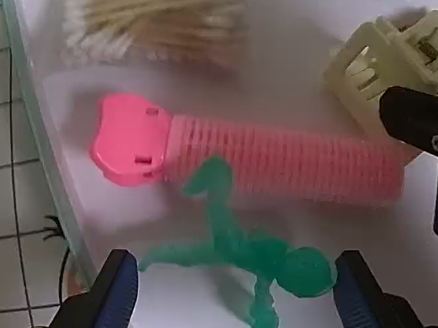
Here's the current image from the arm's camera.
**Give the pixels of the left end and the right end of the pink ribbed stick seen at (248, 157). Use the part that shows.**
(92, 133) and (404, 181)

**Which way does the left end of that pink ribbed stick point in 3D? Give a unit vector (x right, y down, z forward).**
x=-0.99, y=-0.15, z=-0.05

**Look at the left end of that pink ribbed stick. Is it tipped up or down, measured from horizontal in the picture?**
Up

